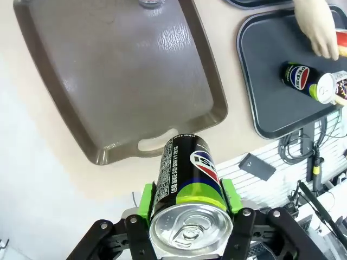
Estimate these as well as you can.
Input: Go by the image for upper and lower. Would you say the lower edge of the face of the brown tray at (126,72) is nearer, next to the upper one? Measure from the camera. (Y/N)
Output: N
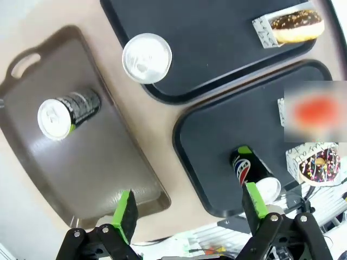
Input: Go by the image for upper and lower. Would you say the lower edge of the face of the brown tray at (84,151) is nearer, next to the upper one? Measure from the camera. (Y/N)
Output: N
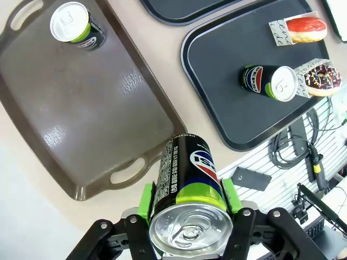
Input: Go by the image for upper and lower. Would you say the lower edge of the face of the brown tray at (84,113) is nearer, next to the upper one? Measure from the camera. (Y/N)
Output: N
